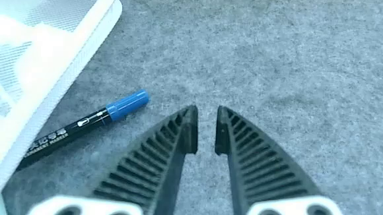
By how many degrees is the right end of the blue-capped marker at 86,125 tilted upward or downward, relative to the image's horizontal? upward by 27°
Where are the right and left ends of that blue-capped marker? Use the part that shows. 147,94 and 13,162
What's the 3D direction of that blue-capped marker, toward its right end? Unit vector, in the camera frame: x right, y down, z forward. x=0.87, y=-0.47, z=0.16
